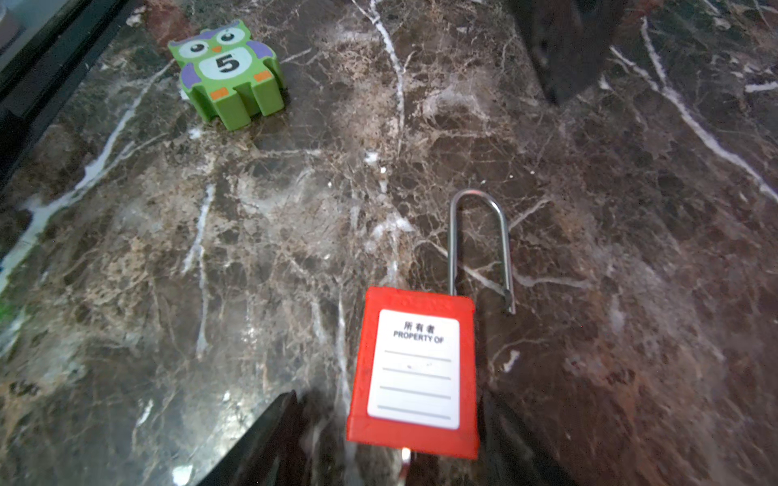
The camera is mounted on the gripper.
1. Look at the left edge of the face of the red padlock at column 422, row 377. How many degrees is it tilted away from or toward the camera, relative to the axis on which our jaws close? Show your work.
Normal (right, down, forward): x=0.02, y=-0.47, z=-0.88
Line between the fingertips: x=1.00, y=0.00, z=0.02
Result: 0°.
